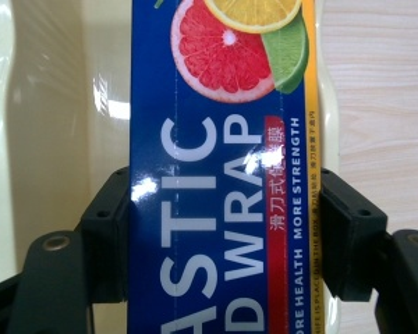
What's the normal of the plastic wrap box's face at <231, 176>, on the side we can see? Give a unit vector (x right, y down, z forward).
[0.09, -0.07, -0.99]

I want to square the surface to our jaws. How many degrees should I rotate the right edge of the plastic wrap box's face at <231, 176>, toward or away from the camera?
turn it toward the camera by 2 degrees

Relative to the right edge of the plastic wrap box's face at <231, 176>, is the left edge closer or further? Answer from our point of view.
closer

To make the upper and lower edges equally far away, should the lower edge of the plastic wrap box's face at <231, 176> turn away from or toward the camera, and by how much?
turn it away from the camera by 2 degrees

